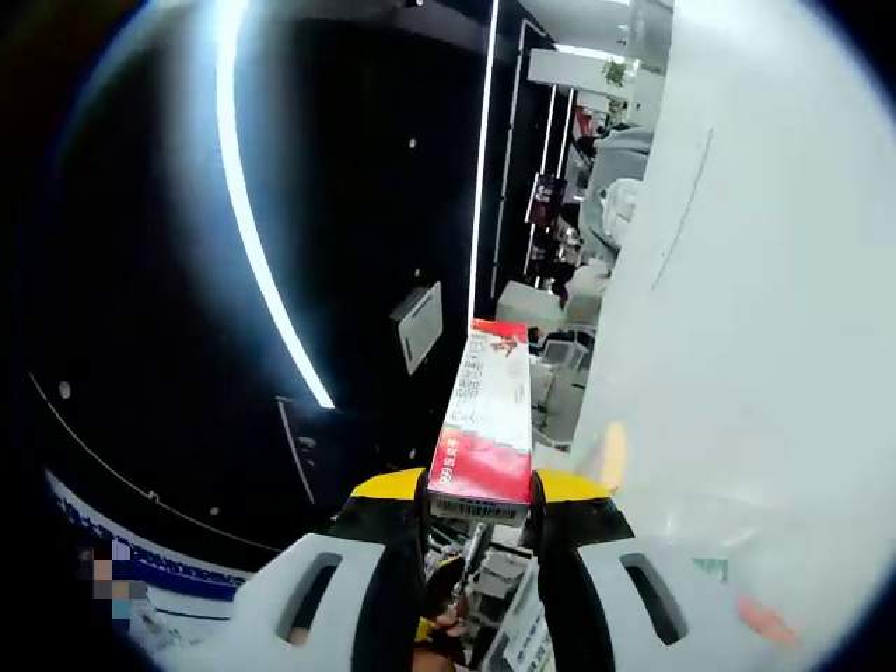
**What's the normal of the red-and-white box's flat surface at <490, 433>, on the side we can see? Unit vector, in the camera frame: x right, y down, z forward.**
x=0.01, y=-0.85, z=-0.53

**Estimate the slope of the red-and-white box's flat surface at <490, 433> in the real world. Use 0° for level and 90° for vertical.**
85°

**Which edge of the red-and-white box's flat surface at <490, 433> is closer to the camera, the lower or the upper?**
the lower edge

